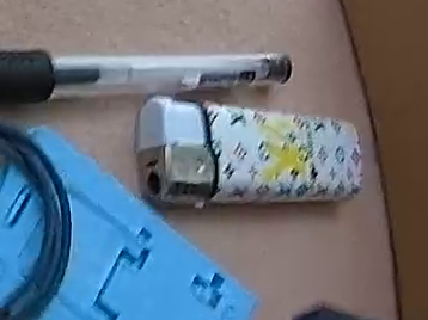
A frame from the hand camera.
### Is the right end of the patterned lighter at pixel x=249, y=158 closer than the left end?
no

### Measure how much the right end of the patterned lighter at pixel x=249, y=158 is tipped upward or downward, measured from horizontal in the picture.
2 degrees downward

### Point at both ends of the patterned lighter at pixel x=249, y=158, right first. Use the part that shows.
x=364, y=160 and x=133, y=154

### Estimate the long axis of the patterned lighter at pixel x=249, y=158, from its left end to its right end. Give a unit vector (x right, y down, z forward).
[0.71, 0.04, 0.70]

